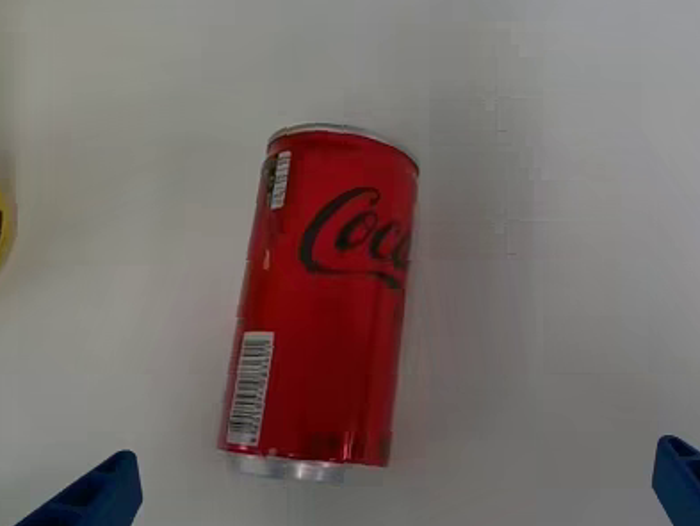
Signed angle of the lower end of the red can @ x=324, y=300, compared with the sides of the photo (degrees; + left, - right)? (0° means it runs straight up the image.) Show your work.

Ends: lower x=302, y=479; upper x=345, y=127
Result: 7

